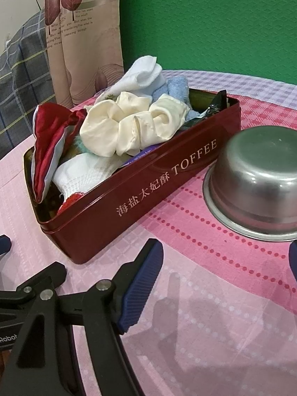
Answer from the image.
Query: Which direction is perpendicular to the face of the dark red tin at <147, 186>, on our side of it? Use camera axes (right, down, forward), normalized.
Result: [0.57, 0.42, -0.70]
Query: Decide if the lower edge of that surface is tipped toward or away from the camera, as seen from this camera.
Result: away
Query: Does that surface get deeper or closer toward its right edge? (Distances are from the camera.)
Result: deeper
